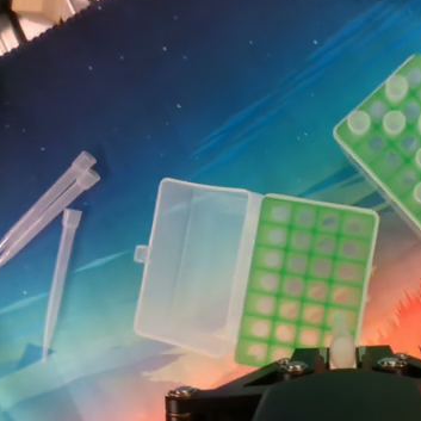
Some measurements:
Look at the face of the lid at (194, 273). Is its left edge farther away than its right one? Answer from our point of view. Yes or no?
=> Yes.
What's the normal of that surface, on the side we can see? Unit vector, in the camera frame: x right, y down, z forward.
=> [-0.29, -0.04, -0.96]
